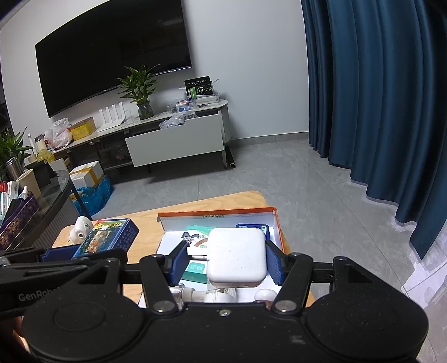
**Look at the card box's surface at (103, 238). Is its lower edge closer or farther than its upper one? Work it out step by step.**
Normal (right, down, forward): x=-0.31, y=-0.80, z=-0.52
Result: Closer.

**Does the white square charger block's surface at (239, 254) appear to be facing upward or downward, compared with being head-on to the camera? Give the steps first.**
Normal (right, down, forward): x=-0.07, y=-0.74, z=-0.67
Result: Up.

